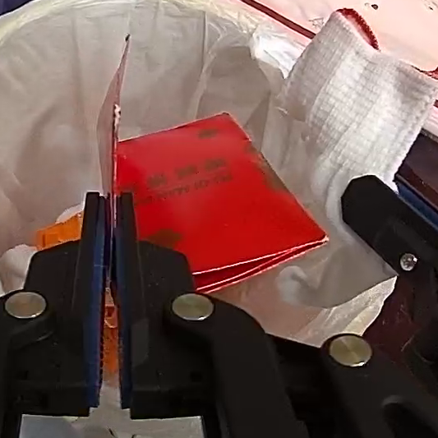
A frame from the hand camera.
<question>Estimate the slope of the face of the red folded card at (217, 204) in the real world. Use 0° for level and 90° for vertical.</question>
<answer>32°</answer>
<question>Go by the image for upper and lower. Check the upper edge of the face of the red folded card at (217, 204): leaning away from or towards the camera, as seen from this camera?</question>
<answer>away</answer>
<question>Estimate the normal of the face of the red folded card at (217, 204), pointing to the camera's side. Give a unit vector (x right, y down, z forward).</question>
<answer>x=0.01, y=-0.72, z=-0.70</answer>
